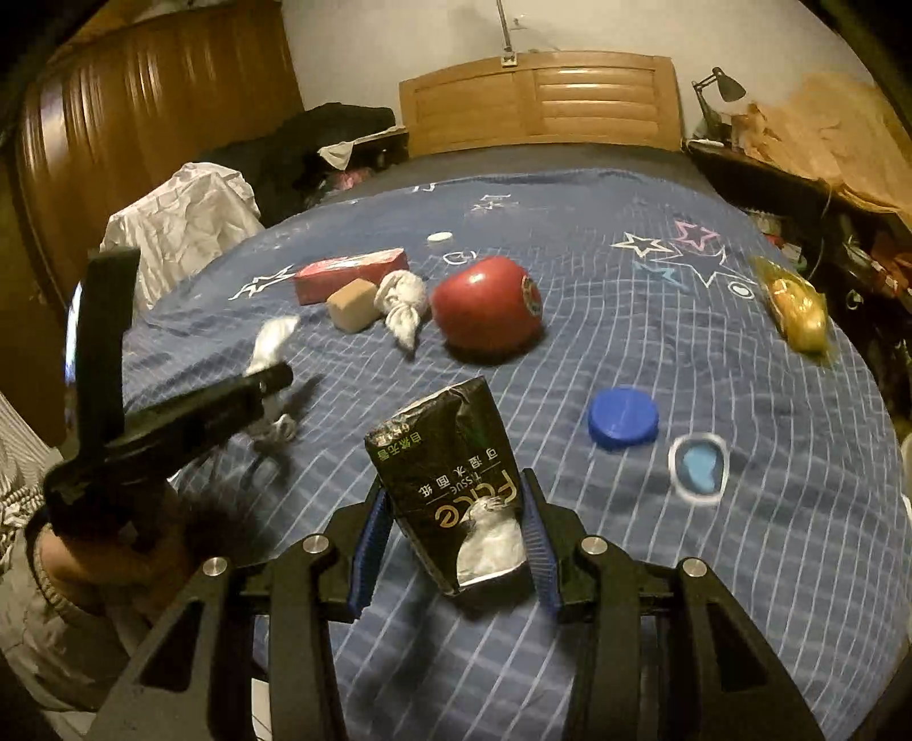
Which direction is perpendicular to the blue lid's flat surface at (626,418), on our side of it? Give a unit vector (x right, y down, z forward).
[-0.27, -0.75, -0.60]
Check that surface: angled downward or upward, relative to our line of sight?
up
